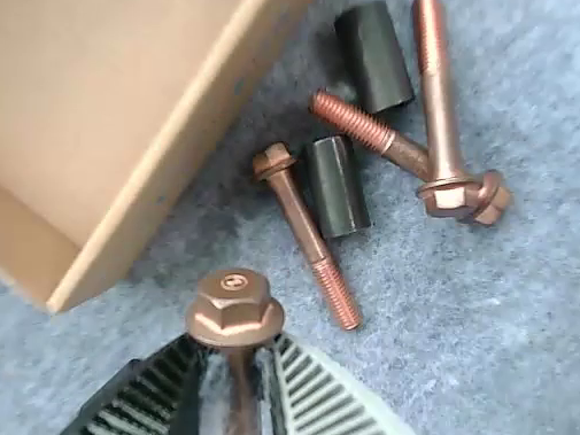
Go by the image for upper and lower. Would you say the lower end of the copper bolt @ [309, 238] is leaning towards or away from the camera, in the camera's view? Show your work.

Ends: lower [354, 328]; upper [263, 149]
Axis, upper to lower (right, down, forward): x=0.45, y=0.88, z=0.14
Result: away from the camera

